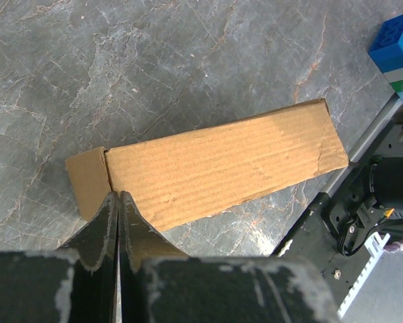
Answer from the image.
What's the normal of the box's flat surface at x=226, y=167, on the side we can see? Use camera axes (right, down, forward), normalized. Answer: [0.58, -0.09, -0.81]
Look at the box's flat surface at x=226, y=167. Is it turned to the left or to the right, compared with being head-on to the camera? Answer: right
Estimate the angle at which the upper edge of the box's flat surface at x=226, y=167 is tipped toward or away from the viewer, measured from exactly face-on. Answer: away by 6 degrees
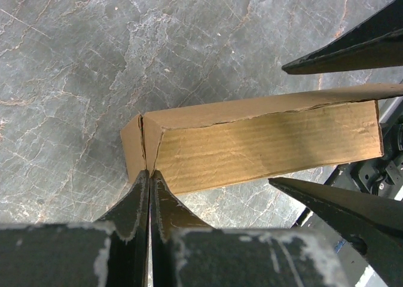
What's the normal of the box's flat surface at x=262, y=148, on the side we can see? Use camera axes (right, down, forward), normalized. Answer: [0.38, -0.05, -0.92]
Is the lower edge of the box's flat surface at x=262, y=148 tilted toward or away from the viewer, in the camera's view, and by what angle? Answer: toward by 2 degrees
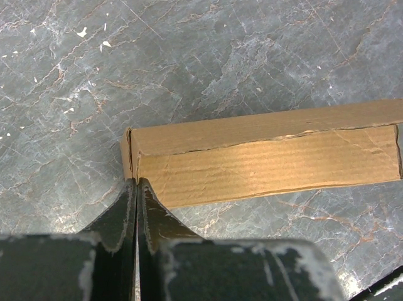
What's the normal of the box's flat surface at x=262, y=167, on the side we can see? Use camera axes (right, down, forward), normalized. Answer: [0.33, 0.10, -0.94]
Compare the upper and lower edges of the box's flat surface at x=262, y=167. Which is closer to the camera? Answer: upper
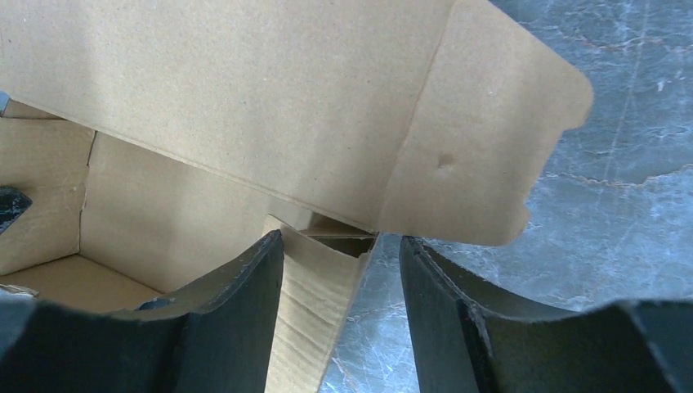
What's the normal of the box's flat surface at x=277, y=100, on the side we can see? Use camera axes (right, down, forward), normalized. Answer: [-0.21, 0.25, -0.95]
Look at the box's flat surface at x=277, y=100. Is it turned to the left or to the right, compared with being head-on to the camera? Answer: left
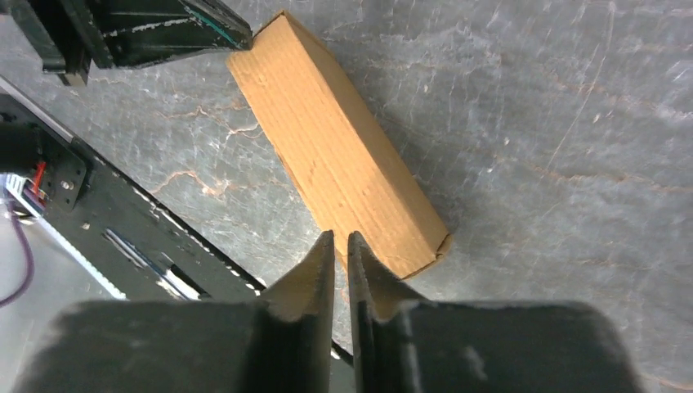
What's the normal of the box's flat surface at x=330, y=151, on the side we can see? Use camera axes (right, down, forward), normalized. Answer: [-0.31, -0.01, -0.95]
